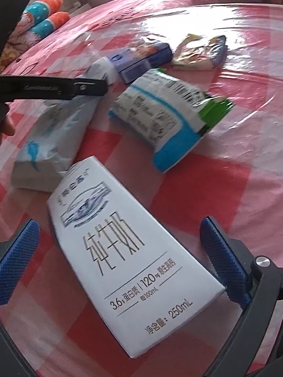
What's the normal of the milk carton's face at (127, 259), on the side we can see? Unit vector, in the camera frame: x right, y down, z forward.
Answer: (-0.39, -0.48, -0.79)
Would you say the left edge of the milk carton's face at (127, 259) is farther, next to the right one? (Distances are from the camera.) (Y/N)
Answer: Y
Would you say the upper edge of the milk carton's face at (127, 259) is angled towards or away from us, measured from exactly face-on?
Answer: Away from us.
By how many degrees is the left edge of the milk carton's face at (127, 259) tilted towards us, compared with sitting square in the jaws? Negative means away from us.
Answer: -28
